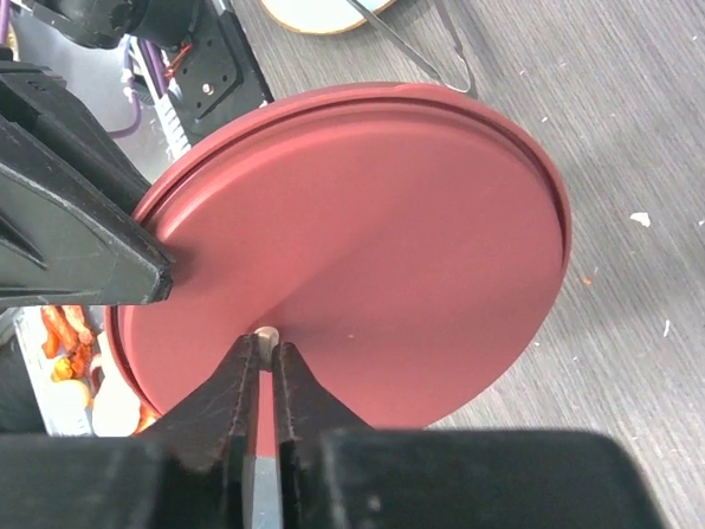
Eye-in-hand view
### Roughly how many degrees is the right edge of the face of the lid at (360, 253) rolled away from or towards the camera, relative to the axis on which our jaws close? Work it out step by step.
Normal (right, down, forward): (0.24, 0.55, -0.80)
Line between the fingertips: (0.99, 0.00, 0.15)
Result: away from the camera by 7 degrees

